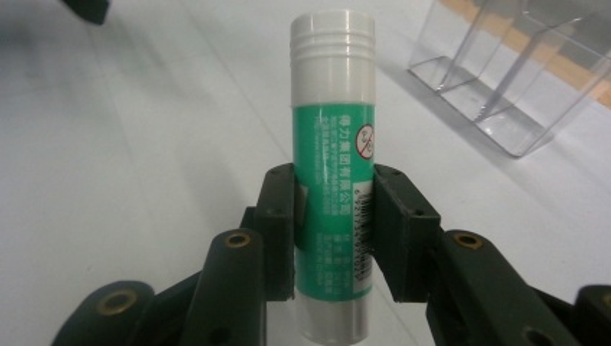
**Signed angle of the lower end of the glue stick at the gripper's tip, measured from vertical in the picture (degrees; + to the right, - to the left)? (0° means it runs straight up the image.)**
-1

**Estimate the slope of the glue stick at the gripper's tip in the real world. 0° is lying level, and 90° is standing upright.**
43 degrees

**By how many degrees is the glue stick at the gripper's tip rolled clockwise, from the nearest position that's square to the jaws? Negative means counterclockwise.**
0

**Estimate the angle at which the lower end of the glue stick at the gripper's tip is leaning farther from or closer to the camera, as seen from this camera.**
Farther by 8 degrees

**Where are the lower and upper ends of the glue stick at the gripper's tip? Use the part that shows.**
x=329, y=344 and x=333, y=10

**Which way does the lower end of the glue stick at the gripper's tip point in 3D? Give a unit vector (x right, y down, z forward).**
x=0.00, y=1.00, z=0.09

